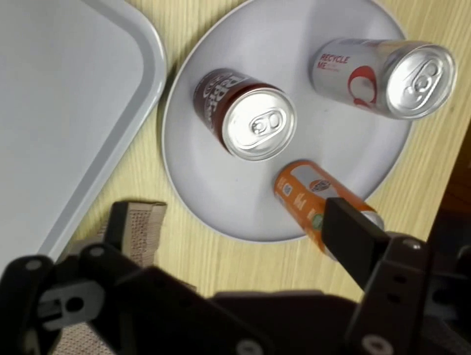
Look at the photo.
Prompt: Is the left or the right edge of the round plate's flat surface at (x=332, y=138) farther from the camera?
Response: Right.

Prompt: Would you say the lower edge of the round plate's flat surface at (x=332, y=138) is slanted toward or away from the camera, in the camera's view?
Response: Away.

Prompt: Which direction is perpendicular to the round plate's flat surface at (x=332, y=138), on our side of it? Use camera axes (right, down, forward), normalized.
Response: (0.32, 0.41, -0.85)

